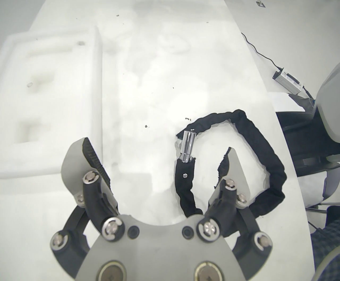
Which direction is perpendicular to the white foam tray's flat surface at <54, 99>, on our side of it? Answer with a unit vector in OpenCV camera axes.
(0.07, -0.30, -0.95)
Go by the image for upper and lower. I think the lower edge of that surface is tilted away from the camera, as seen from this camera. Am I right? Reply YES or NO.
NO
